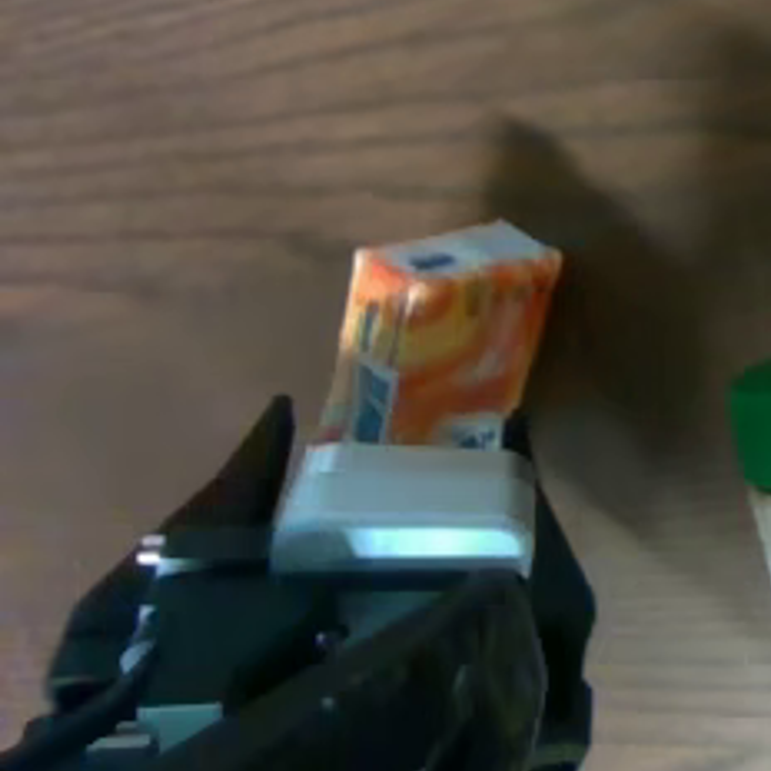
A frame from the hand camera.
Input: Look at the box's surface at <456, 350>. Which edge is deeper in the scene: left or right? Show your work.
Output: Normal (right, down, forward): x=0.60, y=0.37, z=-0.71
Result: The right edge
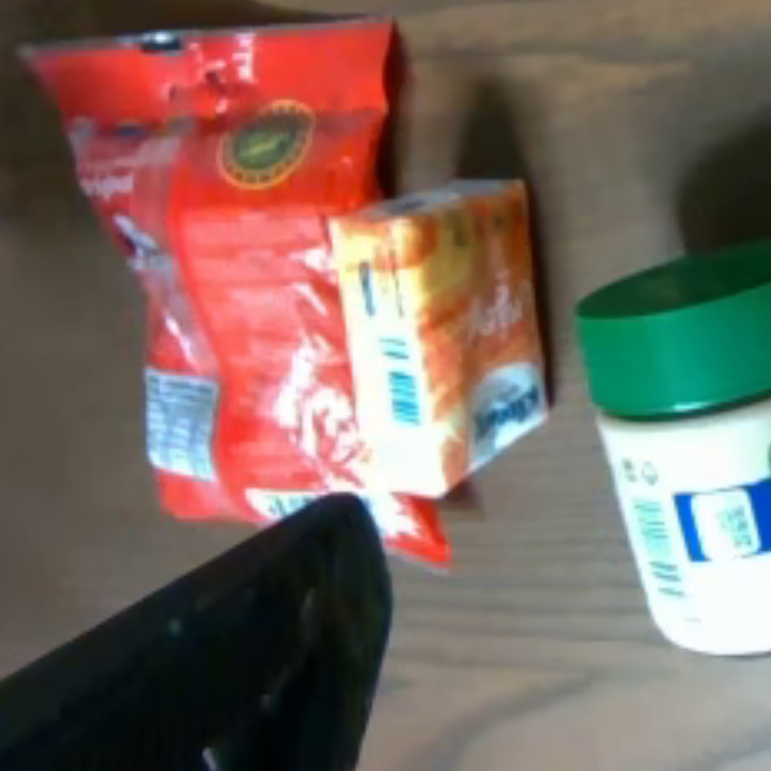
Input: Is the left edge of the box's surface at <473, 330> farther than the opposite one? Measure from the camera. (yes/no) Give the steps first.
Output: Normal (right, down, forward): x=0.69, y=0.14, z=-0.71
Result: No
